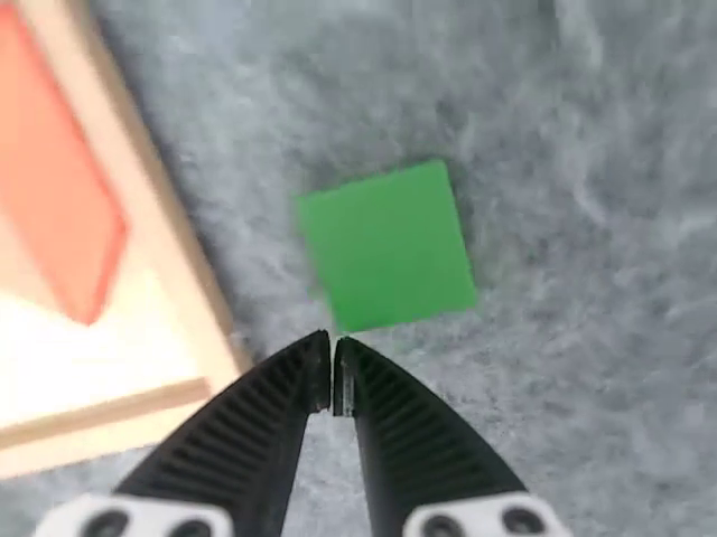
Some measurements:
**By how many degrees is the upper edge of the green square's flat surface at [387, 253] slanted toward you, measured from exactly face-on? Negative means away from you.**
17

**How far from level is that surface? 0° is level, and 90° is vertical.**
1°

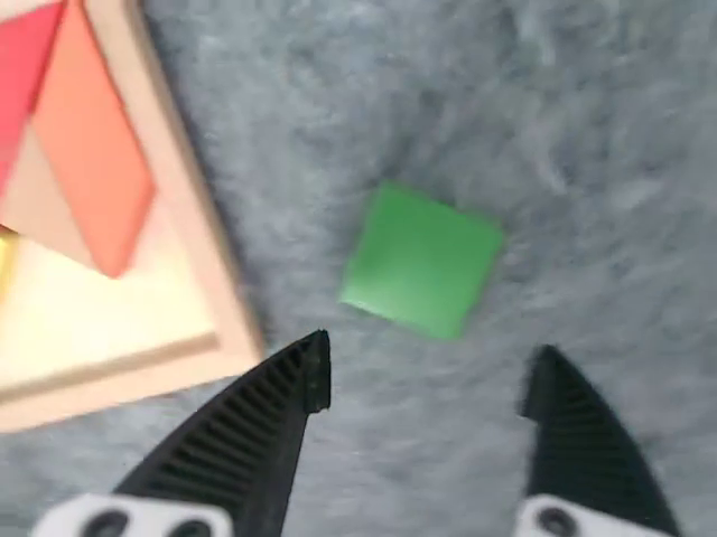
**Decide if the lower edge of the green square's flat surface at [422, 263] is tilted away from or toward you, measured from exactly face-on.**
away from me

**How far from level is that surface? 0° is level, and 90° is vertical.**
4°

